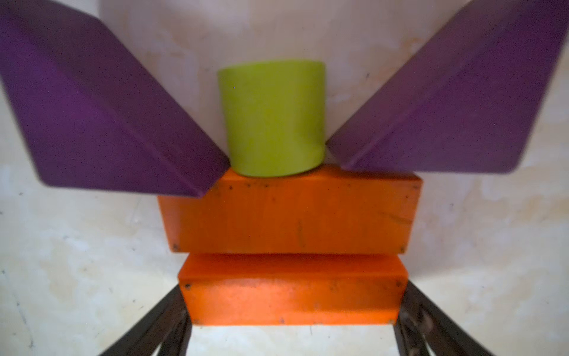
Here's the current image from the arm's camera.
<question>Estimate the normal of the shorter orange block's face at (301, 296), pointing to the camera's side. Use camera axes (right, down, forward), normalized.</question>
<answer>x=0.00, y=0.38, z=-0.92</answer>
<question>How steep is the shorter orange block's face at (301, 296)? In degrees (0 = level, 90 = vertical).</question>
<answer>2 degrees.</answer>
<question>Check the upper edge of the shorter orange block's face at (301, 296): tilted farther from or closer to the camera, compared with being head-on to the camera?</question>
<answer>Closer.</answer>
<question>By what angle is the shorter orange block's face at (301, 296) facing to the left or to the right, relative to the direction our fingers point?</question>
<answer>Right by 1 degree.</answer>
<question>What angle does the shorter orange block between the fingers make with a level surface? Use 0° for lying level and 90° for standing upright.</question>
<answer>0 degrees.</answer>
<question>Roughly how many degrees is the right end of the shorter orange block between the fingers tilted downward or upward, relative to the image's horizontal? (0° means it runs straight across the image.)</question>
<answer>Up by 1 degree.</answer>
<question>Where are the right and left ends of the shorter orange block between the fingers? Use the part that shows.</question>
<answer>(412, 291) and (174, 293)</answer>
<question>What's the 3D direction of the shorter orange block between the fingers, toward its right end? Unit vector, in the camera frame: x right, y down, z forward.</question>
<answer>x=1.00, y=-0.02, z=-0.01</answer>
